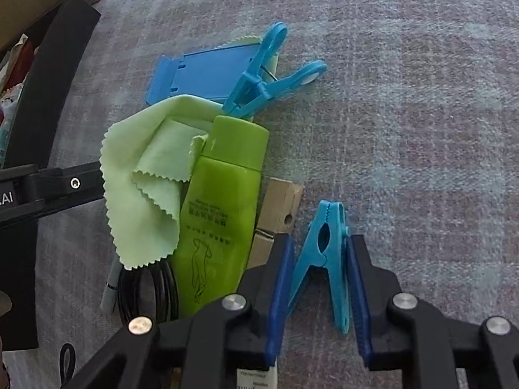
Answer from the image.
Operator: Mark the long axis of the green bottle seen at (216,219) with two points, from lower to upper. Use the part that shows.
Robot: (196,319) and (243,120)
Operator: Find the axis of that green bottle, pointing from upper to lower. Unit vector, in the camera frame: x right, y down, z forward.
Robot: (-0.26, 0.95, 0.14)
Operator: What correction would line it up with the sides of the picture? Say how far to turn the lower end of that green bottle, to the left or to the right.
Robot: turn it 13° to the right
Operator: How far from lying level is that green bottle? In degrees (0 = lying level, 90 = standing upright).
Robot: 9°
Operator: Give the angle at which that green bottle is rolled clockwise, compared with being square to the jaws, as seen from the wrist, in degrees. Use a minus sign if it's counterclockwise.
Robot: 16
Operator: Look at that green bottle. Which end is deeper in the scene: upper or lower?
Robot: the lower end
